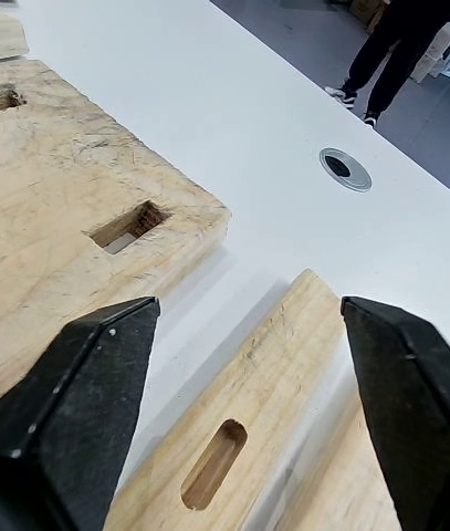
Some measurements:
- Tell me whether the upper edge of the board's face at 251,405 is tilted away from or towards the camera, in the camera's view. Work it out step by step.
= Normal (right, down, forward): x=0.33, y=-0.58, z=-0.74
Result: Away from the camera.
